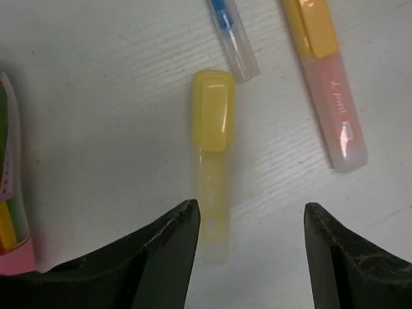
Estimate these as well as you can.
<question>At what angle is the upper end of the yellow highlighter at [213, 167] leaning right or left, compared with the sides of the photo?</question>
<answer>1° left</answer>
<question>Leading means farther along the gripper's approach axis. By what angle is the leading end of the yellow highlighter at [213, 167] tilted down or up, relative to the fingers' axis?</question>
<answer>62° up</answer>
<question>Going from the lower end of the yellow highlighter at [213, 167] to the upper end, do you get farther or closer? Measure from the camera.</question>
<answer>Closer</answer>
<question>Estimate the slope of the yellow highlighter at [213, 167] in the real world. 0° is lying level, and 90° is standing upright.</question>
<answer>9°</answer>
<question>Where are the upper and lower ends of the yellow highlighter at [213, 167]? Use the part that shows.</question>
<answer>[212, 70] and [214, 264]</answer>
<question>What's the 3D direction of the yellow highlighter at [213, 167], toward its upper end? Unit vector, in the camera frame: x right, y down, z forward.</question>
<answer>x=-0.01, y=-0.94, z=-0.33</answer>
